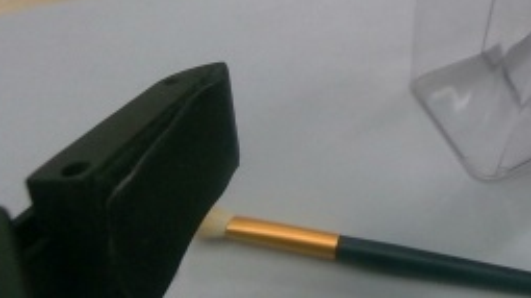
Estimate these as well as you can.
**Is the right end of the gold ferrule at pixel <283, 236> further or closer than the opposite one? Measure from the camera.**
Closer.

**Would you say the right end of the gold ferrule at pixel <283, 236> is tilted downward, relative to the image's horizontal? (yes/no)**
Yes.

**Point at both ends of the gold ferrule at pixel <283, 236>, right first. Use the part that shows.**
<336, 248> and <227, 225>

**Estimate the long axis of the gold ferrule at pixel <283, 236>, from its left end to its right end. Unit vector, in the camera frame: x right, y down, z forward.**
(0.91, 0.20, -0.35)

